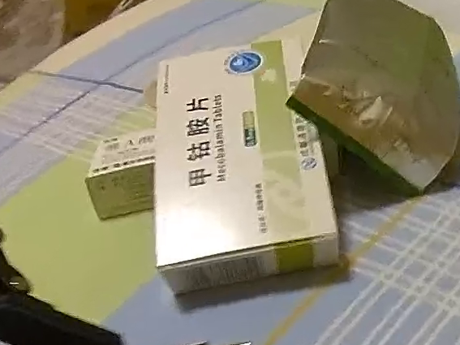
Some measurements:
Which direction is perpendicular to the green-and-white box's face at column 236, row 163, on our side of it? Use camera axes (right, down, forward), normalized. x=-0.16, y=-0.58, z=-0.80
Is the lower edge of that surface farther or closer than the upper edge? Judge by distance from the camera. Closer
